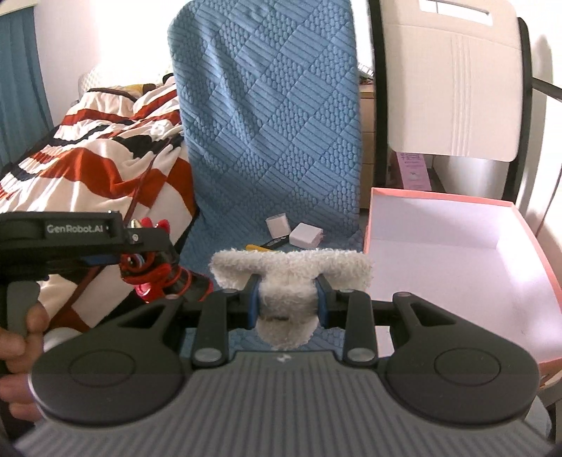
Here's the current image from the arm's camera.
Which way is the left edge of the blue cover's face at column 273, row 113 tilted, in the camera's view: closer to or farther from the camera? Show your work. Normal (right, down, forward): [-0.22, 0.49, -0.84]
Result: farther
